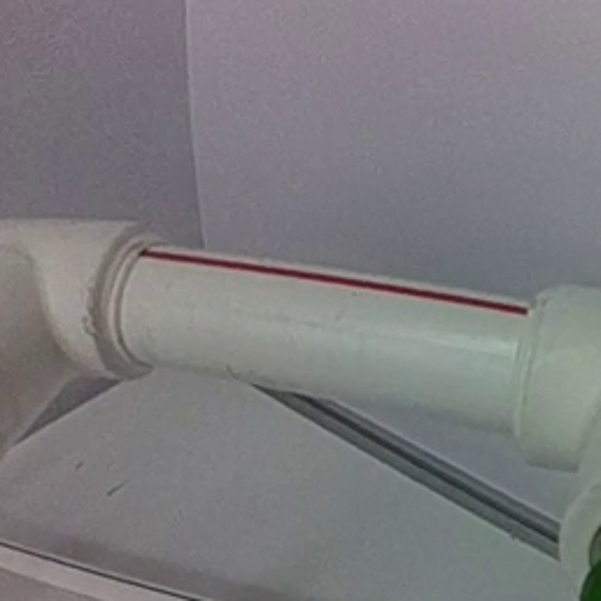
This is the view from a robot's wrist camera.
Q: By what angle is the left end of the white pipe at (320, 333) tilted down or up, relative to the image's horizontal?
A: 10° up
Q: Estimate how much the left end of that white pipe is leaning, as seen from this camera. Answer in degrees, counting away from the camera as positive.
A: 24
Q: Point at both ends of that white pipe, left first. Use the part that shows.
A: (119, 299) and (520, 372)
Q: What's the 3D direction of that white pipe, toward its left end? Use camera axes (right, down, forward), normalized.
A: [-0.90, -0.16, 0.41]
